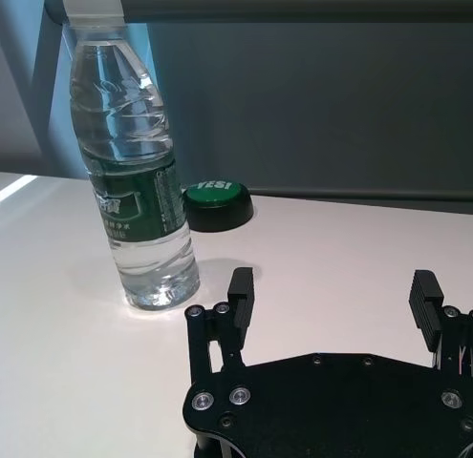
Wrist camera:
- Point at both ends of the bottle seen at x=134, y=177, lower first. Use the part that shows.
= x=167, y=307 and x=96, y=26
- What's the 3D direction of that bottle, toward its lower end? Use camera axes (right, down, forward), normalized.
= (0.11, 0.89, 0.44)
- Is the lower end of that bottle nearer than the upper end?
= no
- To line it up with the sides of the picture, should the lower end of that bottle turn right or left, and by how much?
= turn it 14 degrees left
